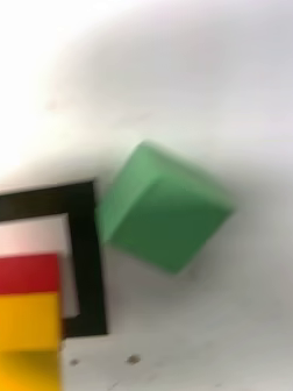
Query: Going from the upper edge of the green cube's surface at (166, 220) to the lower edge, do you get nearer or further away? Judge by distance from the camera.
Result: further away
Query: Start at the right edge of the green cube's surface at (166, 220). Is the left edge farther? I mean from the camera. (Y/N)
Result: N
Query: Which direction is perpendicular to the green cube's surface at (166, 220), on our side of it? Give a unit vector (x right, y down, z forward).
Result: (0.18, 0.40, -0.90)
